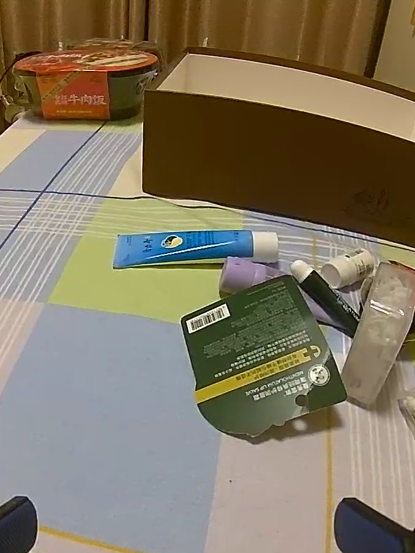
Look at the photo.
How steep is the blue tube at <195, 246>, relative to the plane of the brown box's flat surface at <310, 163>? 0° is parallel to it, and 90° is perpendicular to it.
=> 7 degrees
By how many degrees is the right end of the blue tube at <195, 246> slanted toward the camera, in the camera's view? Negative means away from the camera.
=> 5
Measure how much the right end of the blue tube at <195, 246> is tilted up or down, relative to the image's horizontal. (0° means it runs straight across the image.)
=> up by 3 degrees
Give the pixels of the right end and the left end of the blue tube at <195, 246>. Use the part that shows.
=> <277, 243> and <112, 252>
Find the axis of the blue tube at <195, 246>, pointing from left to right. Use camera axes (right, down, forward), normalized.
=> [1.00, -0.05, -0.06]
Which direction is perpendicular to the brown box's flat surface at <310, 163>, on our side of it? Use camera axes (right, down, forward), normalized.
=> [-0.14, 0.63, -0.76]
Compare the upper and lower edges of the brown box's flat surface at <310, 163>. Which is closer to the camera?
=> the upper edge
